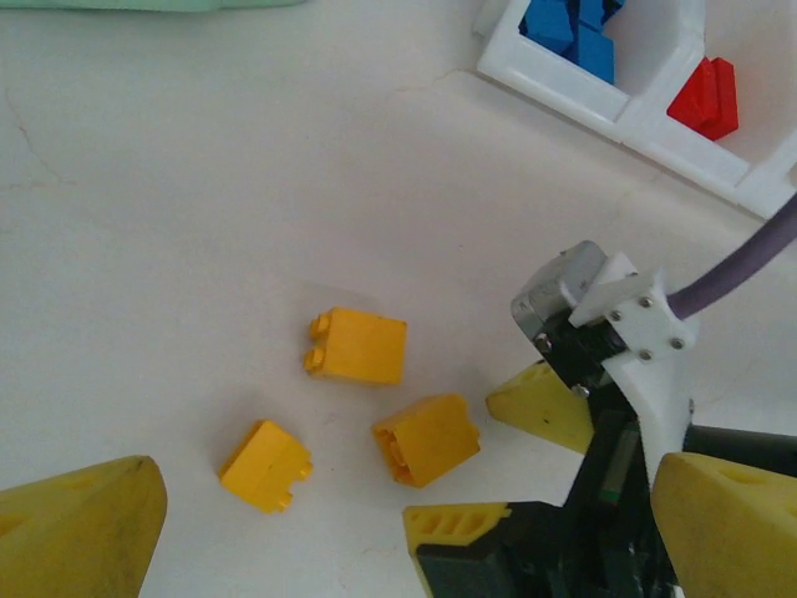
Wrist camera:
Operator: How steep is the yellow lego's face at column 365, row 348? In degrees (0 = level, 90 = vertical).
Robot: 1°
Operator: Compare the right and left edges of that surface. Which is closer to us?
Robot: the left edge
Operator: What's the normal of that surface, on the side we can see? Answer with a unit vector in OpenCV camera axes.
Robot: [0.38, -0.21, -0.90]
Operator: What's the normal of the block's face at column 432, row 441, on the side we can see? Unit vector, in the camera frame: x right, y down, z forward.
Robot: [0.36, -0.22, -0.90]
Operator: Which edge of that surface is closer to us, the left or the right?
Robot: the left edge
